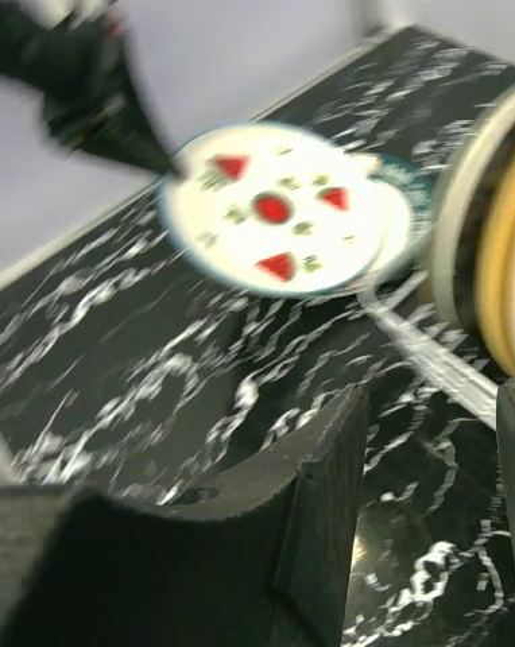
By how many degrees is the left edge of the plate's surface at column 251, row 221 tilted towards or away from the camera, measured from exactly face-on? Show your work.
Normal (right, down, forward): (-0.01, -0.52, -0.86)
Result: 0°.
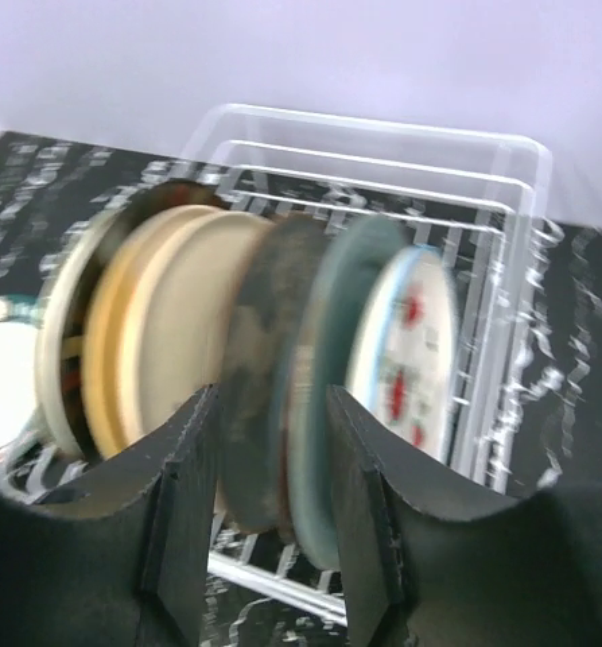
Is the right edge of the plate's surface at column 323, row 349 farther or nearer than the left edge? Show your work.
Normal (right, down, forward): (0.89, 0.04, -0.46)
Result: Farther.
